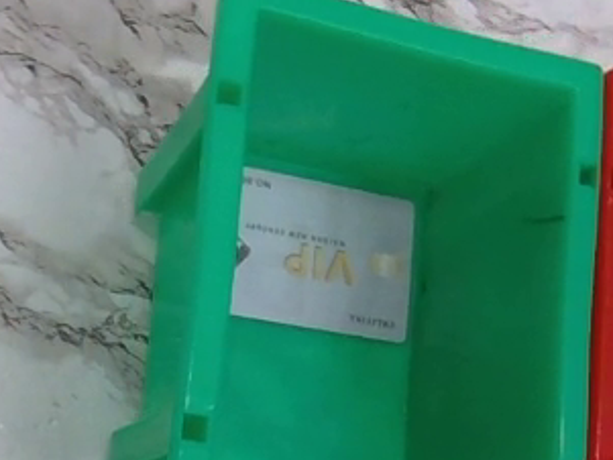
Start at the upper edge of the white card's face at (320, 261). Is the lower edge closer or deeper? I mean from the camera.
Closer
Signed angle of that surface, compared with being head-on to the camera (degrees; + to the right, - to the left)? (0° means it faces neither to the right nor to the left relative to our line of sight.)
27
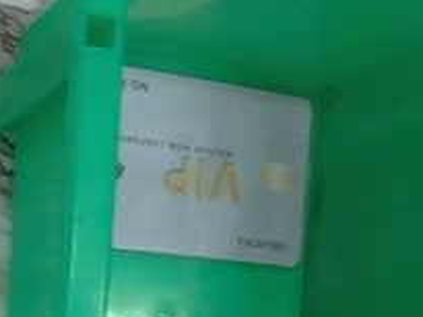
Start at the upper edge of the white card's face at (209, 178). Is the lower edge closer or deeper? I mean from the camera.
Closer
